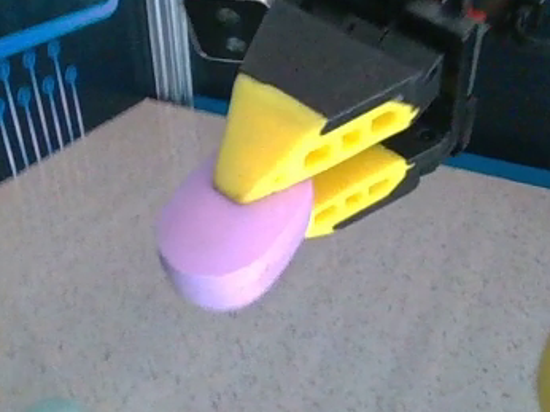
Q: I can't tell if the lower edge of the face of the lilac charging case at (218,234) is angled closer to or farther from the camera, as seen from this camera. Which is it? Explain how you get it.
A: Normal (right, down, forward): [-0.04, -0.73, -0.68]
Result: Closer.
